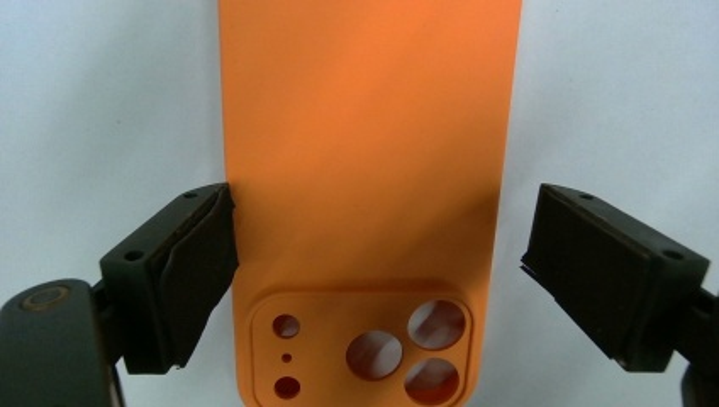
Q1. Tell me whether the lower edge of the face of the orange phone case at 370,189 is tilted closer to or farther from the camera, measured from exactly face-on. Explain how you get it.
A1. Normal (right, down, forward): [0.05, 0.19, -0.98]
Result: Farther.

